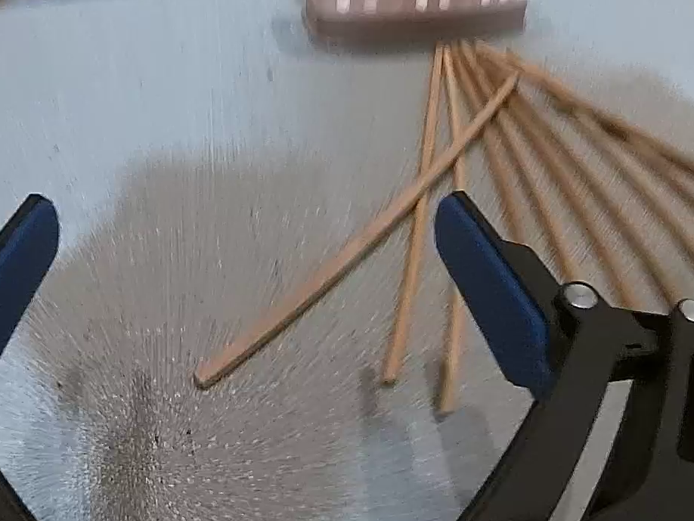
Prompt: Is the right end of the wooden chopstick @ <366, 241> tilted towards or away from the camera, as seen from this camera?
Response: away

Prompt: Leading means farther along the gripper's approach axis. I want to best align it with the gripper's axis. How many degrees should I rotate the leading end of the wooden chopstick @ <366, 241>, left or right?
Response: turn it left by 53°

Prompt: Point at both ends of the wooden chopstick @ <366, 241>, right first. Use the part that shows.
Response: <516, 75> and <195, 382>

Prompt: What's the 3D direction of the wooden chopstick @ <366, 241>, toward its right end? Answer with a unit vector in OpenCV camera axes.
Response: [0.66, -0.62, 0.43]

